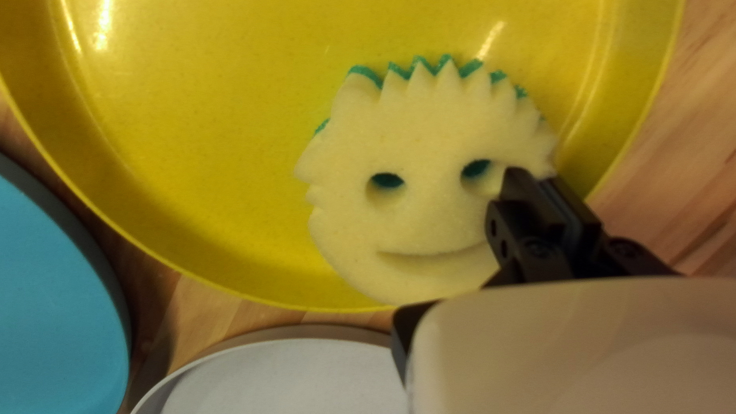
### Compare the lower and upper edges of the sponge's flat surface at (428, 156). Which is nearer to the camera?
upper

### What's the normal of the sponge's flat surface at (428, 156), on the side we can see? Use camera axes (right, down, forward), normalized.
x=-0.06, y=0.41, z=-0.91

